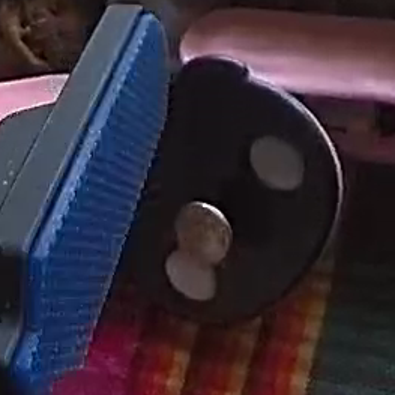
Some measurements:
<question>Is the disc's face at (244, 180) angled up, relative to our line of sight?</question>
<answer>No.</answer>
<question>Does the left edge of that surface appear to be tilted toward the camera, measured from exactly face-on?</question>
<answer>No.</answer>
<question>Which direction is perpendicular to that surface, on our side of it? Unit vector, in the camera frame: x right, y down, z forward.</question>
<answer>(-0.38, 0.21, -0.90)</answer>
